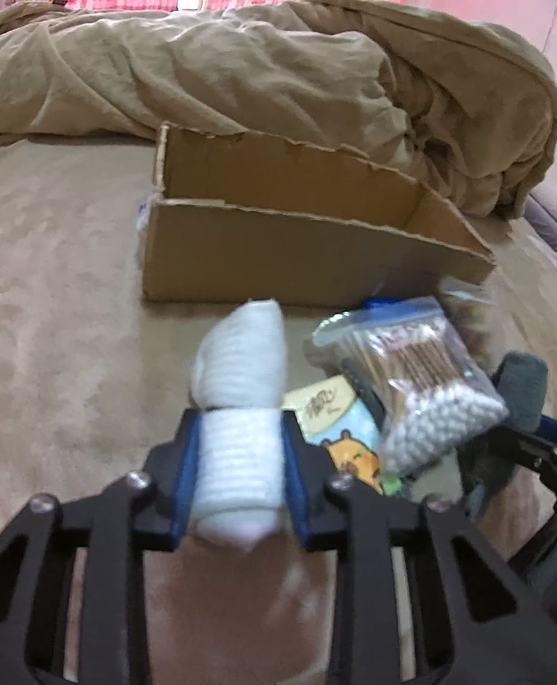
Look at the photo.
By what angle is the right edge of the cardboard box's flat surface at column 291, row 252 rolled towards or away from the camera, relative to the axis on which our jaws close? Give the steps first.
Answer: Normal (right, down, forward): x=0.19, y=0.85, z=-0.49
Line between the fingertips: x=0.99, y=0.01, z=0.14
Result: Away by 7°
